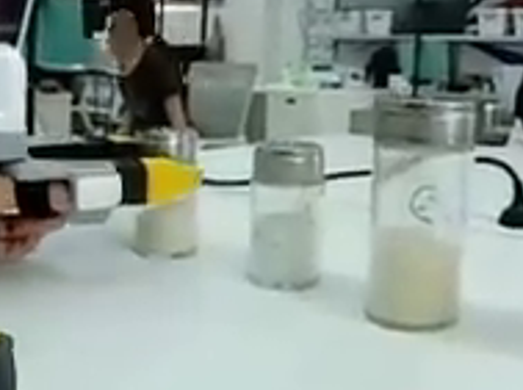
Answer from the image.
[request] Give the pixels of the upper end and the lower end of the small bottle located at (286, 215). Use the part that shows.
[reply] (290, 141) and (282, 289)
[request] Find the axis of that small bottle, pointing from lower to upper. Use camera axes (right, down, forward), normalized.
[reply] [0.06, -0.98, -0.19]
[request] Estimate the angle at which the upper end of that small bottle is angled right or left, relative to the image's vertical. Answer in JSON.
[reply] {"direction": "right", "degrees": 3}
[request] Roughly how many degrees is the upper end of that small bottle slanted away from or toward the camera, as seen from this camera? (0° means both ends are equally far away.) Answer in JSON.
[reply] {"direction": "toward", "degrees": 13}
